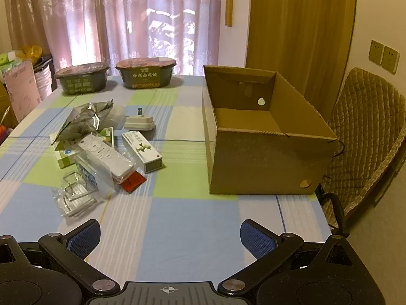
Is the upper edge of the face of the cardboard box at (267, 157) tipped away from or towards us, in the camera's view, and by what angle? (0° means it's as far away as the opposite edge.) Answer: 40 degrees towards us
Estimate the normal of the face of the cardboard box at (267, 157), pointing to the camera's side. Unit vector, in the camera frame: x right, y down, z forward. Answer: x=0.03, y=0.61, z=-0.79
